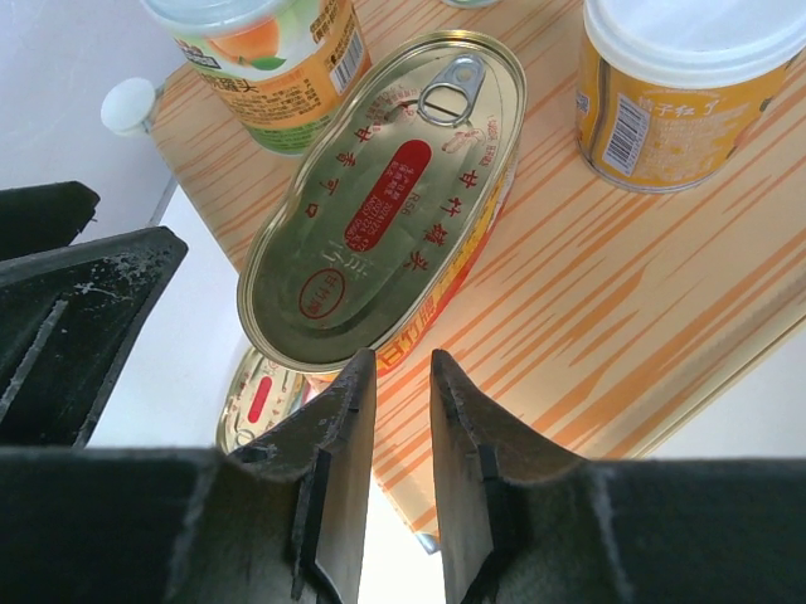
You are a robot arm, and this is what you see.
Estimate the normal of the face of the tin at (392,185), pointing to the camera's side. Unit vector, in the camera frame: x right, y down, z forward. [-0.25, -0.31, -0.92]
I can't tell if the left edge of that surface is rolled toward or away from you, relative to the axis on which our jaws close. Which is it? away from me
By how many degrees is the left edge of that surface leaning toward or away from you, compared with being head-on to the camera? 18 degrees away from me
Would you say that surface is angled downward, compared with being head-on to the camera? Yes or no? no
